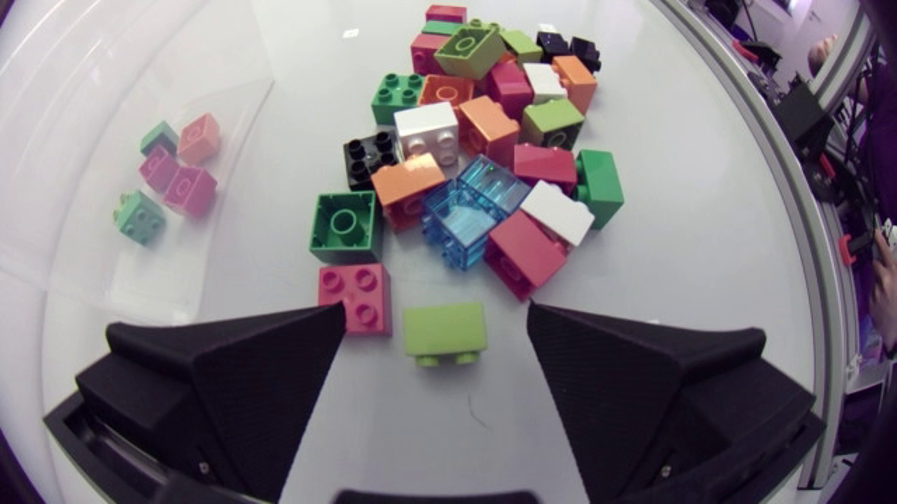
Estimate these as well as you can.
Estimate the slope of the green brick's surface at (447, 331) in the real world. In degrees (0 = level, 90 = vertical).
1 deg
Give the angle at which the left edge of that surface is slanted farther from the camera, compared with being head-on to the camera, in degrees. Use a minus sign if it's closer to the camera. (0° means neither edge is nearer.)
1
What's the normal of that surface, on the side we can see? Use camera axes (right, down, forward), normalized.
[-0.01, -0.36, -0.93]
